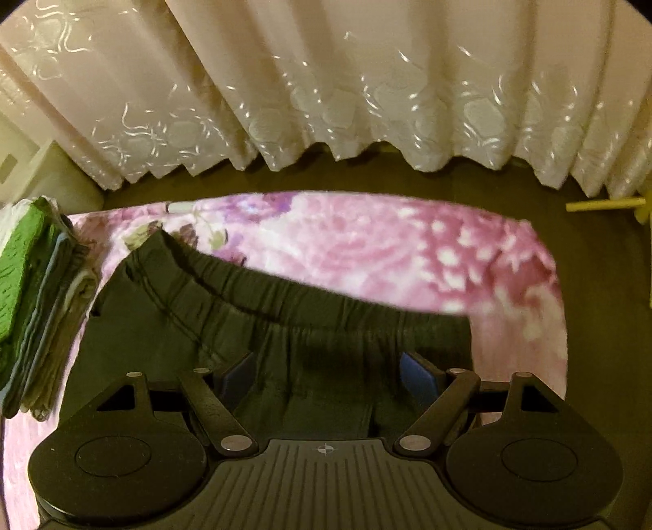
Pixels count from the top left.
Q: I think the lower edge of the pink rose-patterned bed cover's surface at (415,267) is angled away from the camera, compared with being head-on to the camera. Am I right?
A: no
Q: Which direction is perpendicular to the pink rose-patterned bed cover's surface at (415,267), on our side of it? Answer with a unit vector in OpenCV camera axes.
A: [-0.26, -0.45, -0.85]
